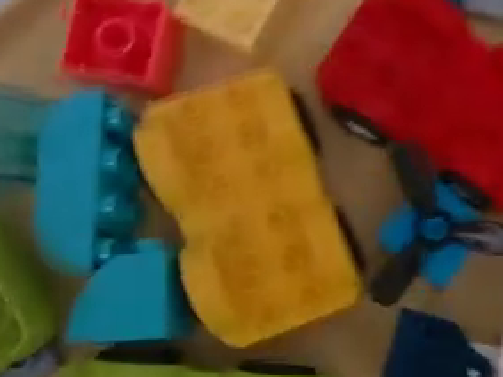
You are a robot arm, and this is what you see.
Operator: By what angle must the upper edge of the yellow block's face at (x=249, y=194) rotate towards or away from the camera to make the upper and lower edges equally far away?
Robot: Turn it towards the camera by 11°.
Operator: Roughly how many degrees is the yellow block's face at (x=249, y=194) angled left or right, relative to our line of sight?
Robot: Left by 12°.
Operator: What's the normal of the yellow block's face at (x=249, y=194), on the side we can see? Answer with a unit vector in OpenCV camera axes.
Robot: x=-0.20, y=-0.20, z=-0.96
